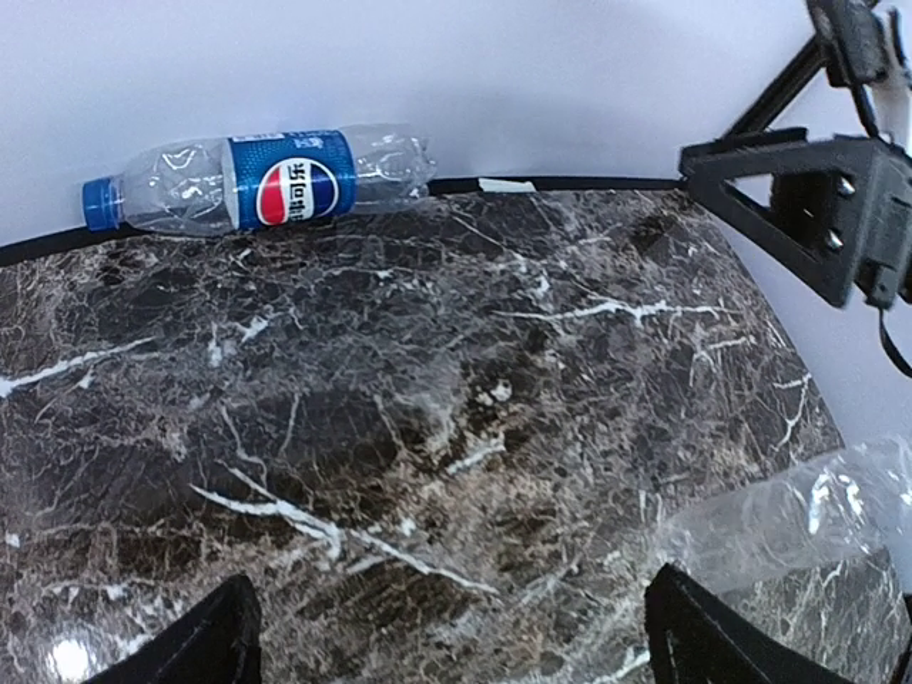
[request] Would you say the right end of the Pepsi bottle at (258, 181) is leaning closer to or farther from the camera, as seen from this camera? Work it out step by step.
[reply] Ends: right (434, 168); left (83, 210)
Axis, left to right (right, down, forward): [0.85, -0.20, 0.48]
Result: farther
